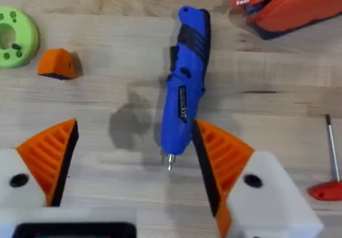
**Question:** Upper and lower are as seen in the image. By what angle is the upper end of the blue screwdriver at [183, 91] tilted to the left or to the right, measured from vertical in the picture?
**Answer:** 11° right

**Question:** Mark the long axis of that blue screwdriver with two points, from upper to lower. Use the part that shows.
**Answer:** [200, 7] and [168, 169]

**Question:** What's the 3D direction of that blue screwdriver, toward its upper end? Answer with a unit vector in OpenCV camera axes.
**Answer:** (0.19, -0.98, -0.03)

